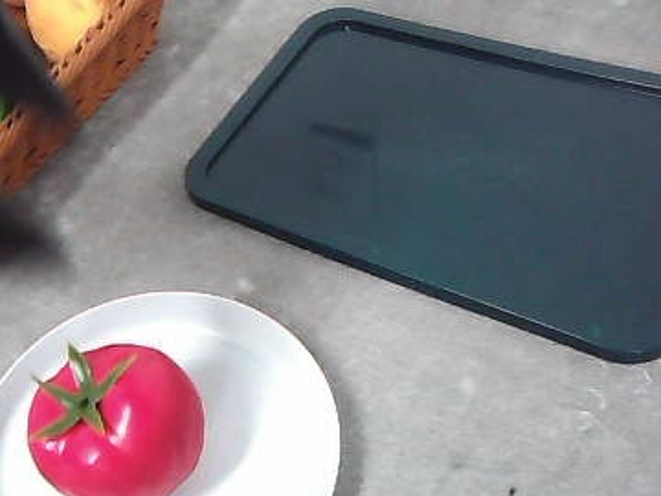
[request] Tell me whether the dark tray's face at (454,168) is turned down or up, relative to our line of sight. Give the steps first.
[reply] Normal (right, down, forward): x=-0.07, y=-0.64, z=-0.77
Result: Up
